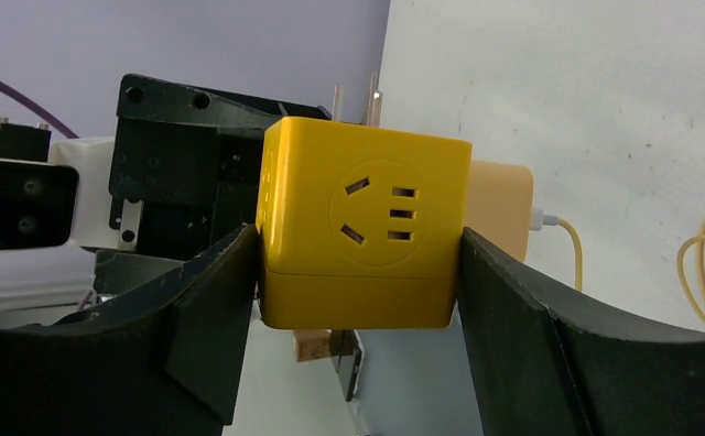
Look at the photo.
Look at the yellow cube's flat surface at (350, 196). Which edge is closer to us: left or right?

Left.

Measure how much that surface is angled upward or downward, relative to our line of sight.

Down by 5°.

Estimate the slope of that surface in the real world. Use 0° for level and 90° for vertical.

82°.

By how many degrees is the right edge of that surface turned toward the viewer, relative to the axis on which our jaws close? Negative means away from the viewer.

-12

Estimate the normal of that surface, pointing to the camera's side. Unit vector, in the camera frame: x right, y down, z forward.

(0.19, 0.14, -0.97)

